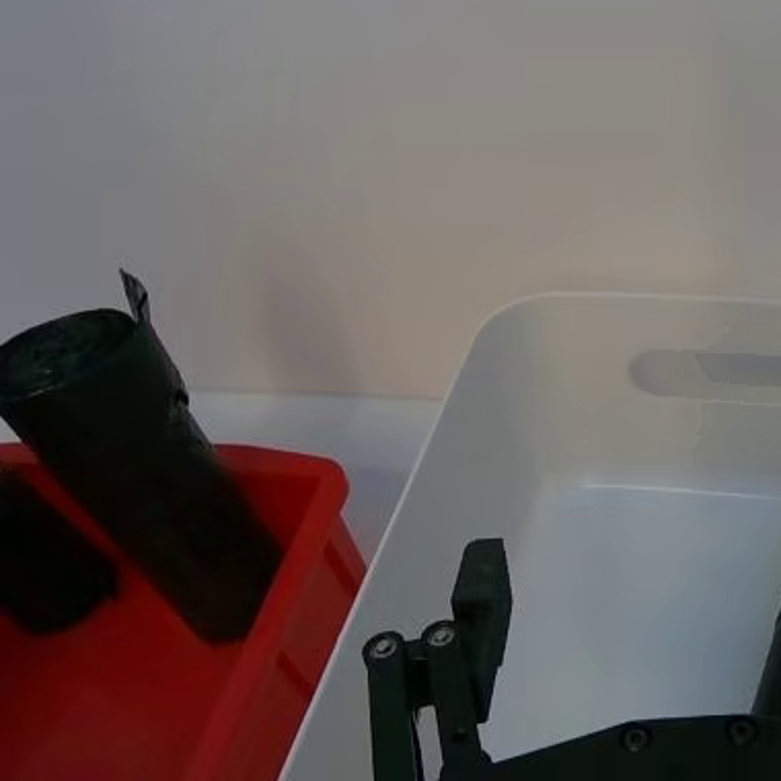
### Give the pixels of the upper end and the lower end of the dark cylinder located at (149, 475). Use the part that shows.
(35, 317) and (257, 624)

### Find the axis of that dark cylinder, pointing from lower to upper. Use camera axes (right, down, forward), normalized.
(-0.26, -0.69, -0.67)

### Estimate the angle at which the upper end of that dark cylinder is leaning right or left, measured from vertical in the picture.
Left by 36 degrees

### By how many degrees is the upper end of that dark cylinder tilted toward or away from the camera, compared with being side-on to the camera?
Toward by 42 degrees

